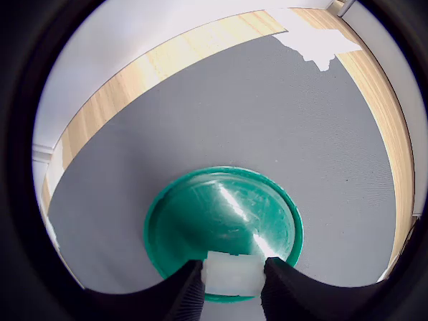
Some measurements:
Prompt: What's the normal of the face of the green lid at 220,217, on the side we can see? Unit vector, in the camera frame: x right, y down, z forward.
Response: x=0.01, y=-0.04, z=-1.00

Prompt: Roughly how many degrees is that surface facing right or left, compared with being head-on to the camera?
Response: Right by 2°

